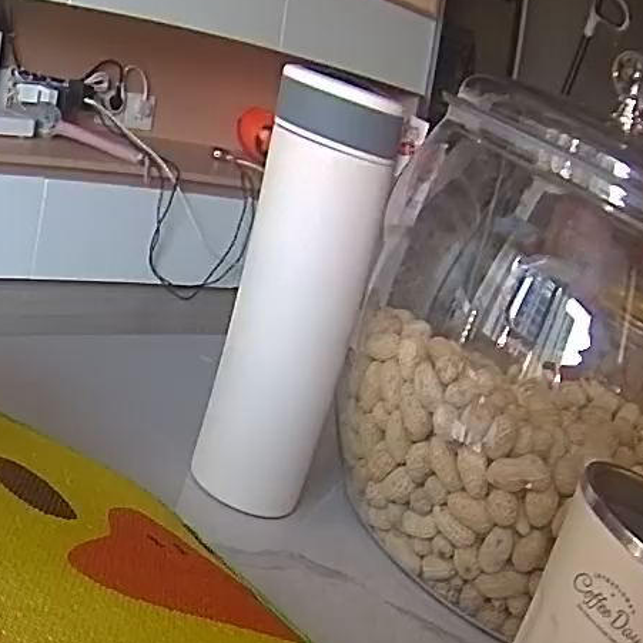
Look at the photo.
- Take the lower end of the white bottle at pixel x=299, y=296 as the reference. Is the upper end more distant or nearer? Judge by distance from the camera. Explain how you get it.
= Ends: upper x=345, y=80; lower x=234, y=508
Axis, lower to upper (right, down, forward): (0.31, -0.91, -0.26)
Result: nearer
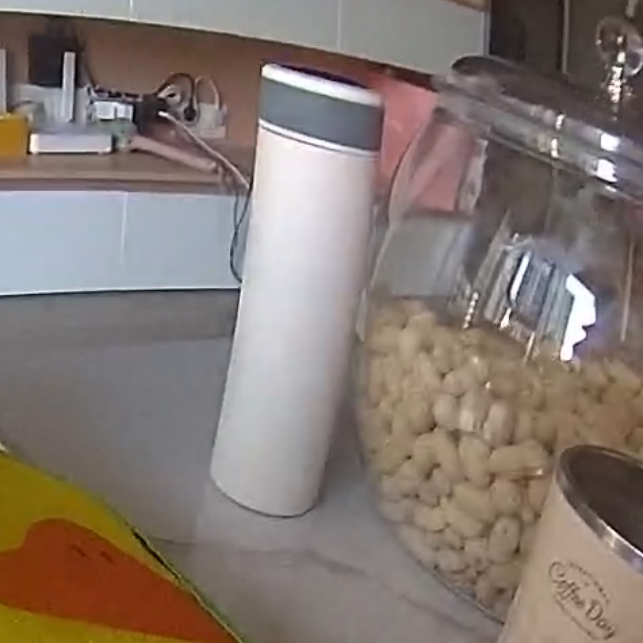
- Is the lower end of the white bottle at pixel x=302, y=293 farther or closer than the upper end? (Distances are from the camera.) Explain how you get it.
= Ends: lower x=258, y=511; upper x=324, y=74
Axis, upper to lower (right, down, forward): (-0.22, 0.93, 0.29)
Result: farther
